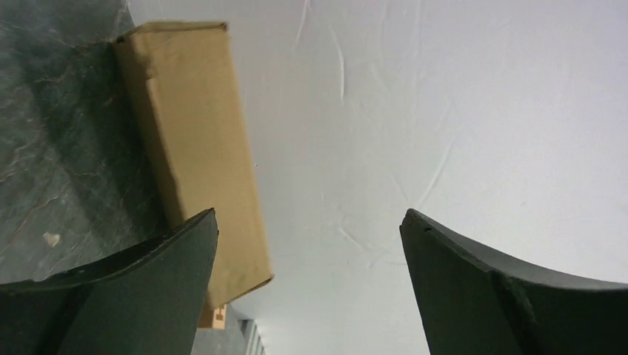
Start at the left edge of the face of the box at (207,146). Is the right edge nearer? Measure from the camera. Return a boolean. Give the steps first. Normal (right, down, forward): [0.72, 0.18, -0.67]
Result: false
